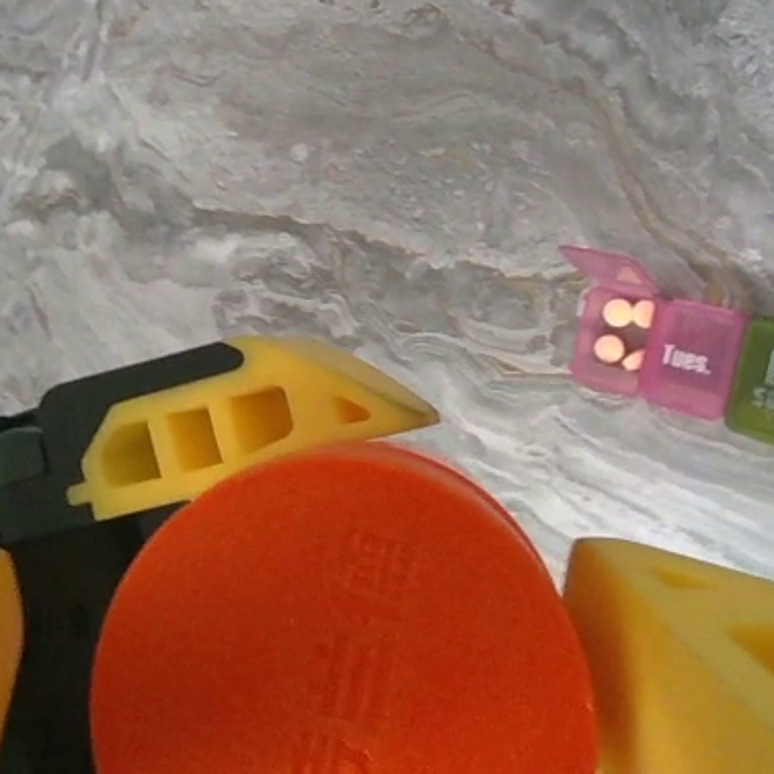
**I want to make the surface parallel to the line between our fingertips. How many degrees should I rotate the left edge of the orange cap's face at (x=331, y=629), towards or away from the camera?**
turn it 12° towards the camera

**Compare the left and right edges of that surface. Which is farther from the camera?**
the left edge

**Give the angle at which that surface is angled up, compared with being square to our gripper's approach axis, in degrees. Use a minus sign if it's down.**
33

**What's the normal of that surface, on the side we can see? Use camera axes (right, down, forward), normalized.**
(-0.08, -0.01, -1.00)

